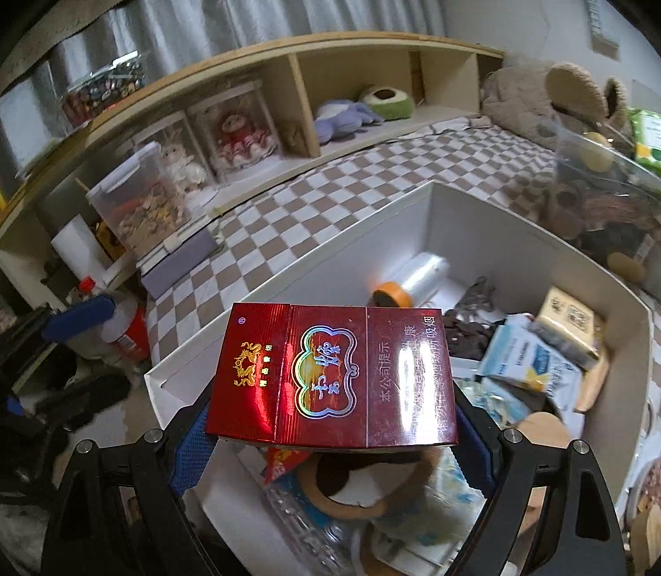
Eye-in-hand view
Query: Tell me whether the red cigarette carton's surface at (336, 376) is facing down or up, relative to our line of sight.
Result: Up.
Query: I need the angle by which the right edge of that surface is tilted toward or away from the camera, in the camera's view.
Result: 2° toward.
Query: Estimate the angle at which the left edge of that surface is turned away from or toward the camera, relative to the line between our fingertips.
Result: 2° away.
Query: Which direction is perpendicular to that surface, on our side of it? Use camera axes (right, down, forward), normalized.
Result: (-0.04, -0.60, -0.80)
